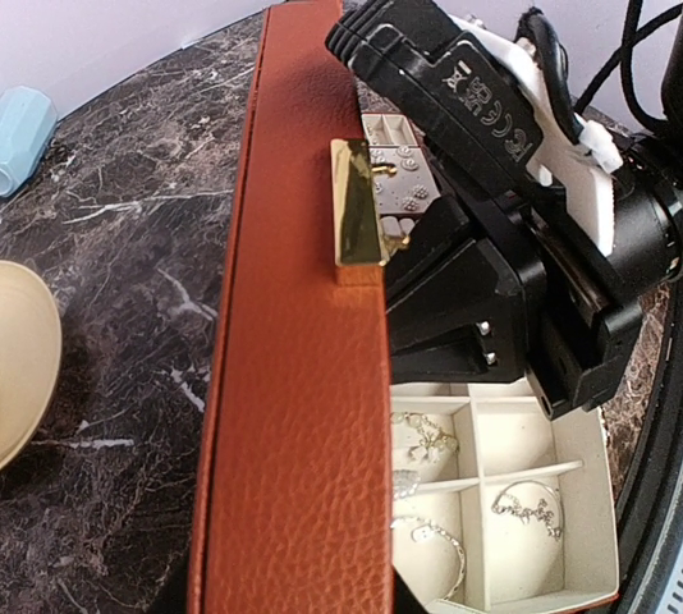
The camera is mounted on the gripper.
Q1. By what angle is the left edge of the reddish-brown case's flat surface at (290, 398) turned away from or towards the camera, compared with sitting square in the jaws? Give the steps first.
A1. Normal (right, down, forward): x=0.06, y=-0.48, z=-0.88
Line between the fingertips: x=0.99, y=-0.02, z=0.14
Result: 3 deg away.

